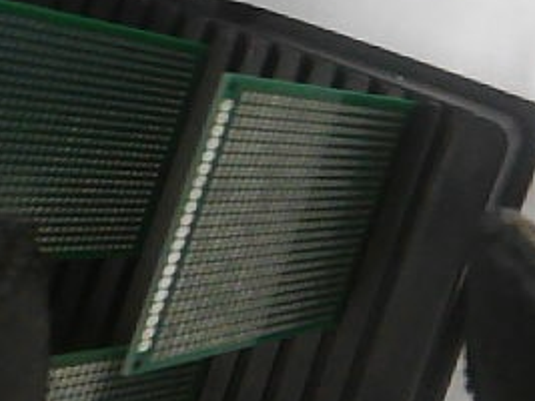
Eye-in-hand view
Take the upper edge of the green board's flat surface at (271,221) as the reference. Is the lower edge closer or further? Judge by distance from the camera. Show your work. Normal (right, down, forward): [0.78, 0.37, -0.51]
Result: Further.
